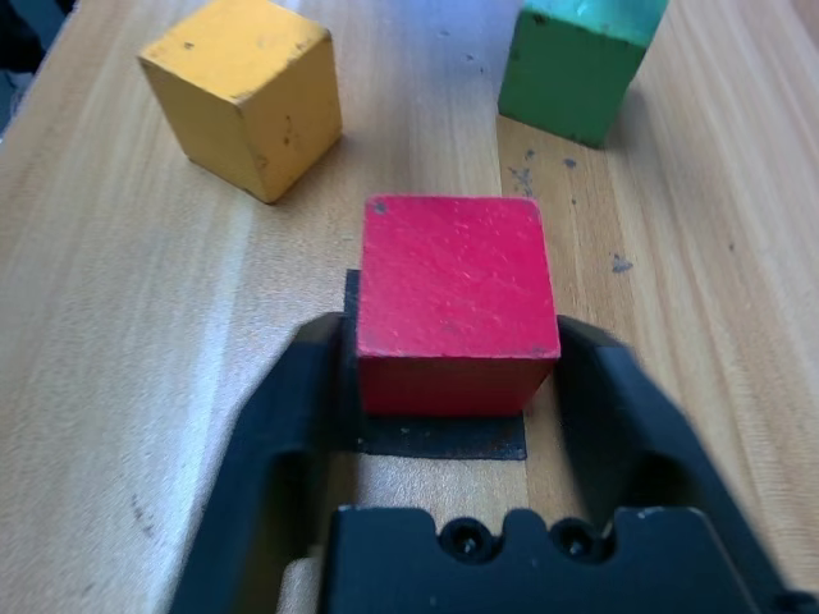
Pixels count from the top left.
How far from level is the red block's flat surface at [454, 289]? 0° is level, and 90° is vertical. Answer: 2 deg
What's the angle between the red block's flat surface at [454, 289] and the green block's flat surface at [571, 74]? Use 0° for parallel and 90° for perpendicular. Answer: 89 deg
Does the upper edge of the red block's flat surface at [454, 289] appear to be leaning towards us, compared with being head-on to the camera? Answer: nope
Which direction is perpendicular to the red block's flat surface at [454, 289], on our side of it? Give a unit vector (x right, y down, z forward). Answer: [0.03, -0.45, -0.89]
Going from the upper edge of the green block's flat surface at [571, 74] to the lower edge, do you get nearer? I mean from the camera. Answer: nope
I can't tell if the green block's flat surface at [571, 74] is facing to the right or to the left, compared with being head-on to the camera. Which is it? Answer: left
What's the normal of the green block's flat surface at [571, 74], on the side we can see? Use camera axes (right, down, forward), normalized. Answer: [-0.42, 0.80, -0.43]
